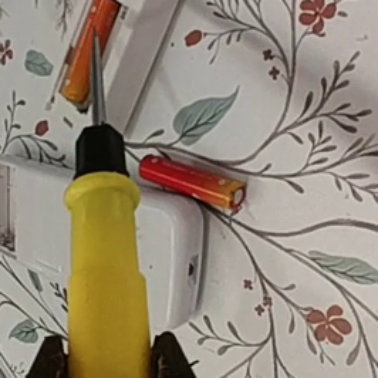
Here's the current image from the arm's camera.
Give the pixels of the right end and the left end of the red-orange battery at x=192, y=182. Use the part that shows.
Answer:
x=244, y=200 and x=140, y=164
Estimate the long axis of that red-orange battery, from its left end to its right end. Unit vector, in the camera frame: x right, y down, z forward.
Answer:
(0.81, 0.29, -0.52)
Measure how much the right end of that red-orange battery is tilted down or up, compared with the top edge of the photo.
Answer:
19° down.
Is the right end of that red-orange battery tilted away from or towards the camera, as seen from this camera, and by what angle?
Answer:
31° towards.
